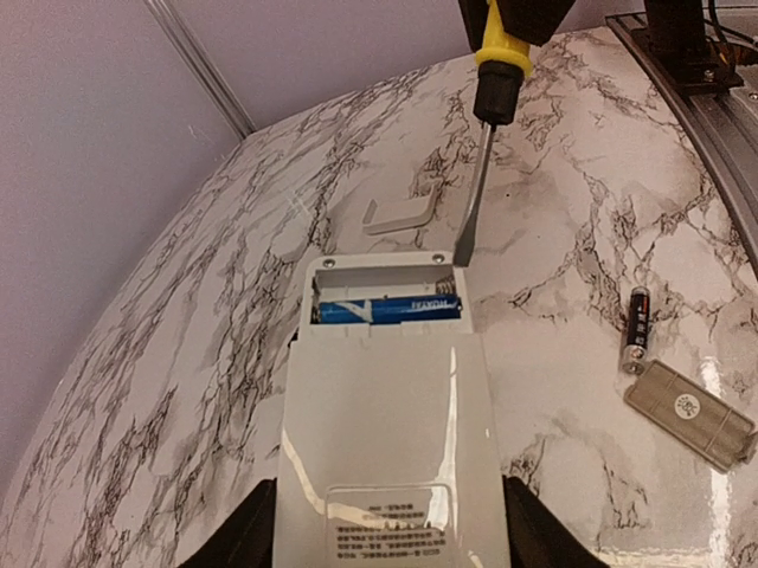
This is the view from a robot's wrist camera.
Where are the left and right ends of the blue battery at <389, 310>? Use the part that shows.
<318, 313> and <460, 307>
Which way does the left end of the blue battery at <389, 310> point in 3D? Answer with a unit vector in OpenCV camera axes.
(-1.00, 0.04, 0.03)
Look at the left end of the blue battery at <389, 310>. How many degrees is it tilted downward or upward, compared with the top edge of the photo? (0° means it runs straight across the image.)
down by 2 deg
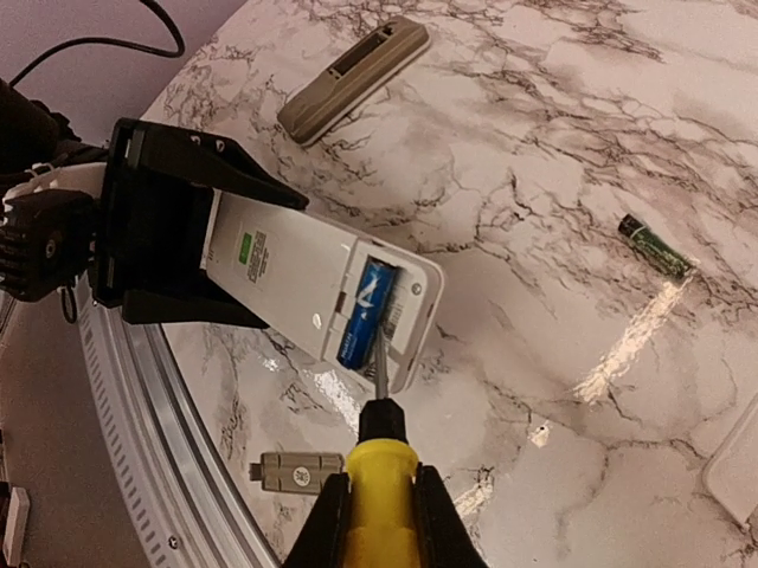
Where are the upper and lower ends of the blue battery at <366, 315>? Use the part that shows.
<382, 261> and <349, 369>
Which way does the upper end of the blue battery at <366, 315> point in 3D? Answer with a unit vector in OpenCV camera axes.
(0.30, -0.94, -0.19)
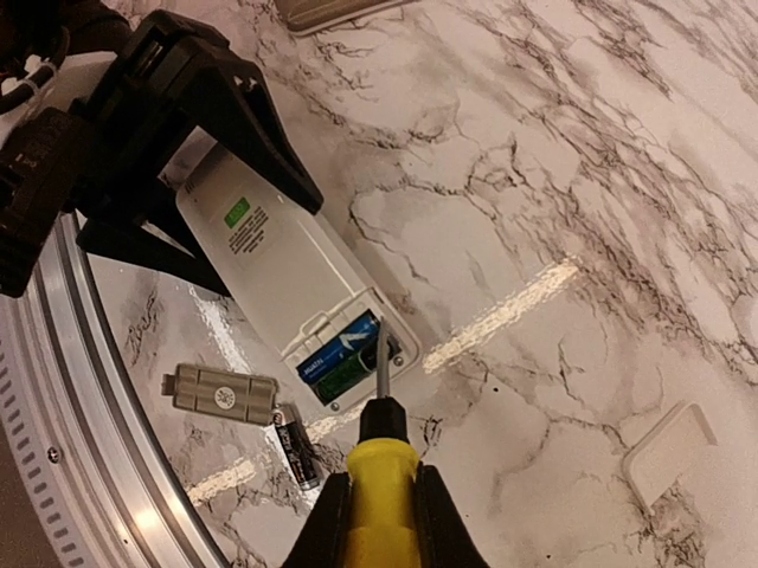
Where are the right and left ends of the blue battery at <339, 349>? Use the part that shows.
<377, 320> and <300, 377>
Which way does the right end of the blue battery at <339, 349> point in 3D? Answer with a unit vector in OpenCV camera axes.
(0.76, -0.60, -0.24)
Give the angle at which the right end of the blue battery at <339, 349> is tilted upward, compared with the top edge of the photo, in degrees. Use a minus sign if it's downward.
37
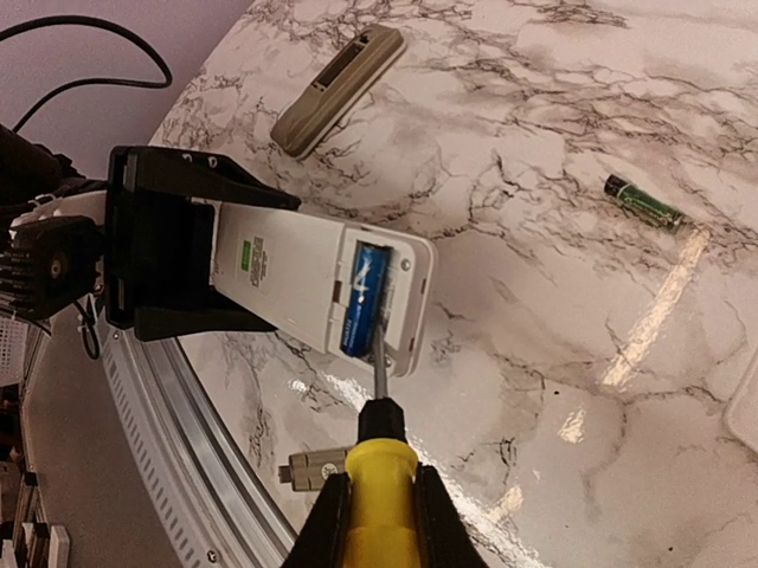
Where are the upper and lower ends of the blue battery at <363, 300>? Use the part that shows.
<374, 245> and <353, 356>
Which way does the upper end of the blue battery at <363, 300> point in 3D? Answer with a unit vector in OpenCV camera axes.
(0.19, -0.97, -0.15)
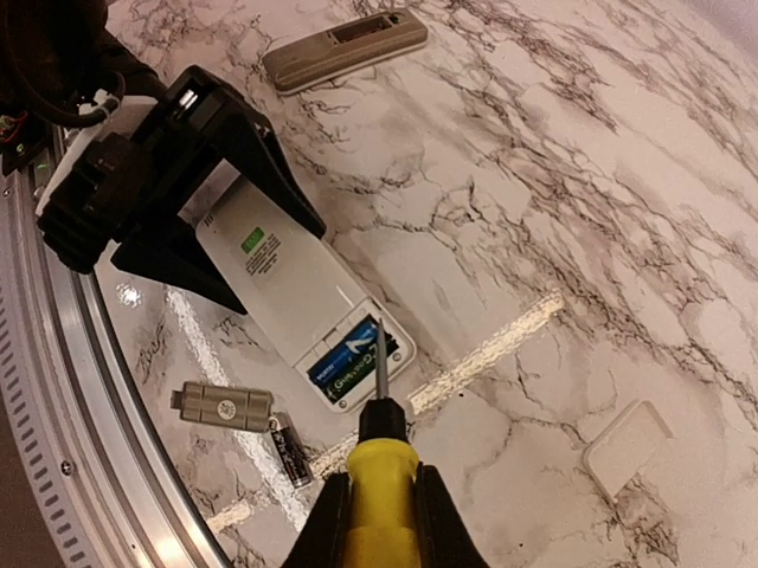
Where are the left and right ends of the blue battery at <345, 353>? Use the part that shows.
<312, 382> and <377, 324>
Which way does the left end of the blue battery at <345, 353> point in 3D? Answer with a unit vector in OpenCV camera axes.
(-0.73, 0.67, 0.12)
